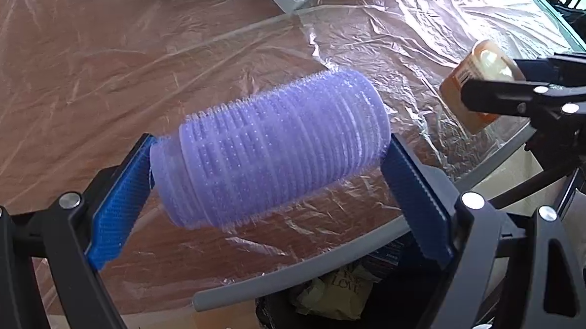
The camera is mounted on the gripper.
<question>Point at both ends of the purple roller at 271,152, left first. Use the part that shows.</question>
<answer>157,193 and 382,102</answer>
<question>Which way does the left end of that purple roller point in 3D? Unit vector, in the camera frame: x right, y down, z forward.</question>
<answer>(-0.89, 0.39, -0.21)</answer>
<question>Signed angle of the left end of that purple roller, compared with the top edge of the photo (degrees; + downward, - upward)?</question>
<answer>22</answer>
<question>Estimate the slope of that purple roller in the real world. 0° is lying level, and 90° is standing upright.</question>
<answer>2 degrees</answer>
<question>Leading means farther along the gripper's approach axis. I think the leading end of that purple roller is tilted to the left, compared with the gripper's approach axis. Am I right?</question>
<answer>No</answer>
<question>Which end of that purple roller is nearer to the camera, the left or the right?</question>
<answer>The left end</answer>
